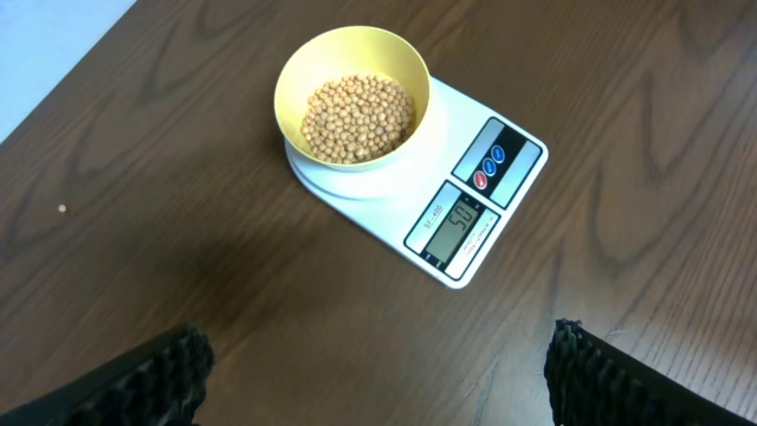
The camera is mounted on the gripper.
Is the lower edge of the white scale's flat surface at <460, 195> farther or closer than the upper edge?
closer
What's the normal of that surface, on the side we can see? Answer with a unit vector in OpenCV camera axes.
(-0.01, -0.25, -0.97)
